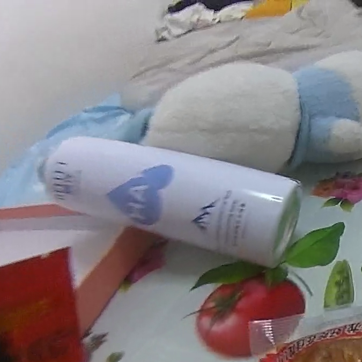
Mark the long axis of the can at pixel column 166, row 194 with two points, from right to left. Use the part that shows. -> column 293, row 233 and column 41, row 162
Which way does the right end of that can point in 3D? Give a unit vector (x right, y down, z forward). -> x=0.82, y=0.24, z=-0.51
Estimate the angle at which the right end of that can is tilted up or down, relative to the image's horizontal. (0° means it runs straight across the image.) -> down by 16°
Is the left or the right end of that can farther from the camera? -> left
